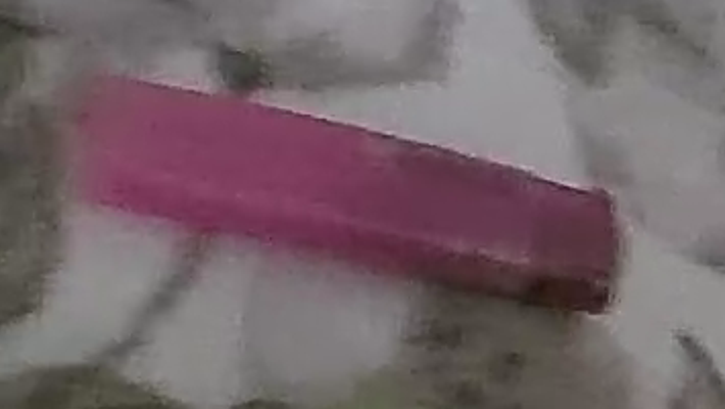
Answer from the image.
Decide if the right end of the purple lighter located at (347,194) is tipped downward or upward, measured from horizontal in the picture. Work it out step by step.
Ends: right (618,268); left (73,130)
Result: downward
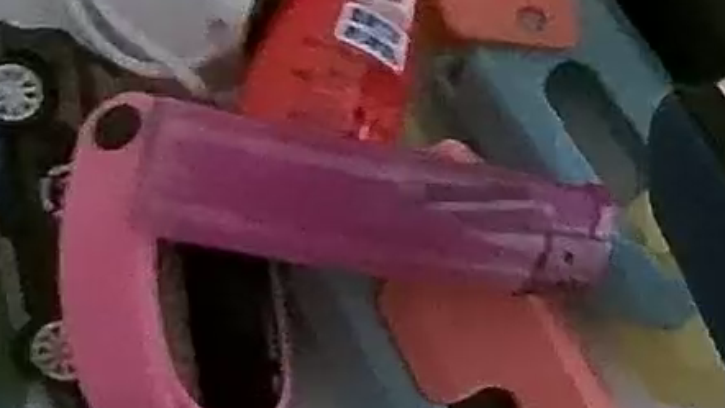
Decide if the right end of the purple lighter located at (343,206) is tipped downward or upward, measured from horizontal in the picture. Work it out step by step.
Ends: right (613,250); left (76,145)
Result: downward
